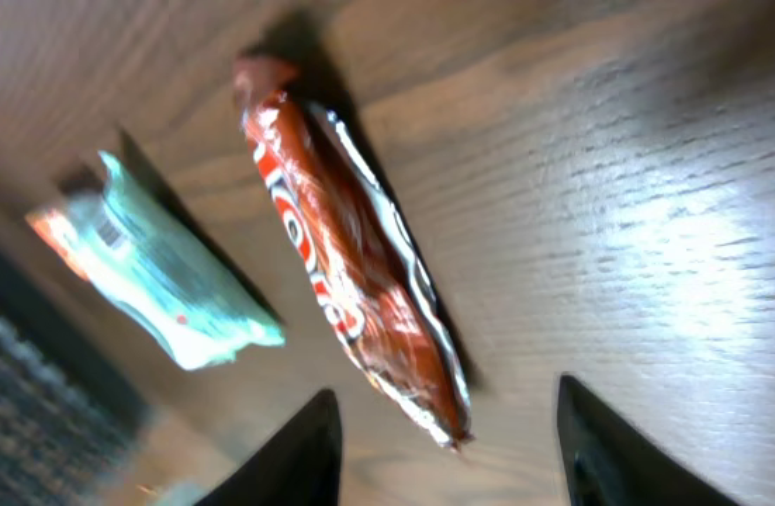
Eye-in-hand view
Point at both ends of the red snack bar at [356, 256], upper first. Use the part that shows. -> [246, 55] and [459, 445]
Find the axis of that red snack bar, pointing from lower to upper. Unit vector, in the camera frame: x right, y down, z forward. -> (-0.42, -0.83, -0.37)
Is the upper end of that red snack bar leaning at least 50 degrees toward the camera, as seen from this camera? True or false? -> false
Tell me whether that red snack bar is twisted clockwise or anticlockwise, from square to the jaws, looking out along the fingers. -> anticlockwise
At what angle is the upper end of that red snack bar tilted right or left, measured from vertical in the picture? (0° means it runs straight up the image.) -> 29 degrees left
